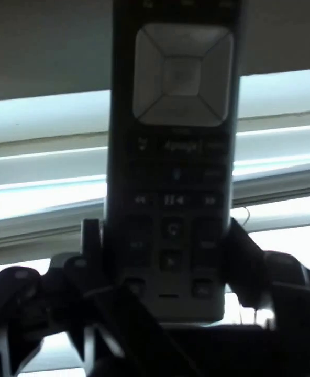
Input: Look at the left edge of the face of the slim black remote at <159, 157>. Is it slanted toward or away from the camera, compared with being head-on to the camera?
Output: toward
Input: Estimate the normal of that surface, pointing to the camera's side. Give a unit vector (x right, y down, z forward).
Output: (0.15, 0.13, -0.98)
